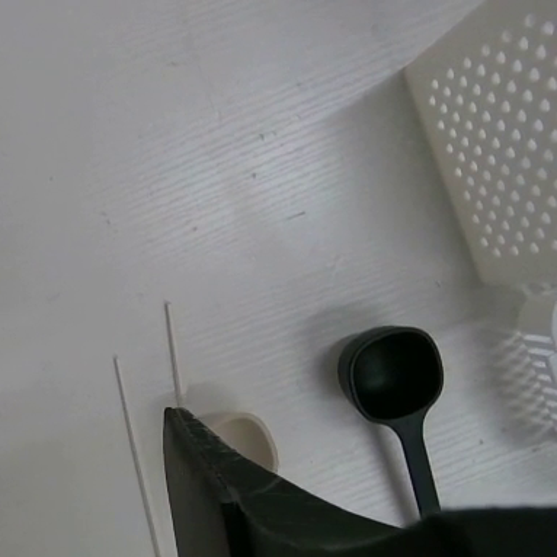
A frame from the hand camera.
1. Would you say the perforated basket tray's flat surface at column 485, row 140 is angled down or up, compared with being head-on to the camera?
Down.
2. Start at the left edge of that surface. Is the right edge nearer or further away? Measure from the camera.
Nearer.
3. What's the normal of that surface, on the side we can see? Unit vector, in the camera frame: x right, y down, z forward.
[-0.89, 0.38, -0.25]
